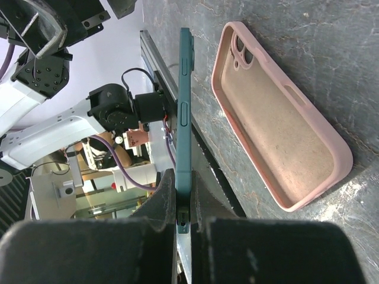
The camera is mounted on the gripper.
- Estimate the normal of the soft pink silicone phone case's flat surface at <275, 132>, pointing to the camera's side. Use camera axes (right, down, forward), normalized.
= (-0.94, 0.20, -0.29)
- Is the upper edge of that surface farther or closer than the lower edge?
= closer
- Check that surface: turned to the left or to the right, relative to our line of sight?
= to the left
